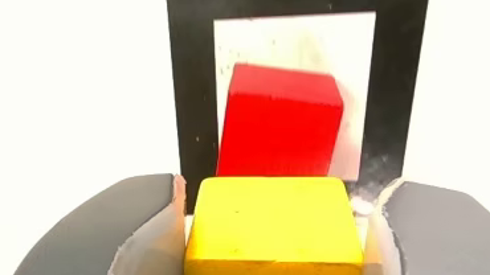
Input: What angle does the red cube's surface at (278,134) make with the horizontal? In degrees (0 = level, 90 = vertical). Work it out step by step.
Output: Normal (right, down, forward): (-0.04, 0.35, -0.94)
Up: (-0.03, 0.36, -0.93)
Result: 1°
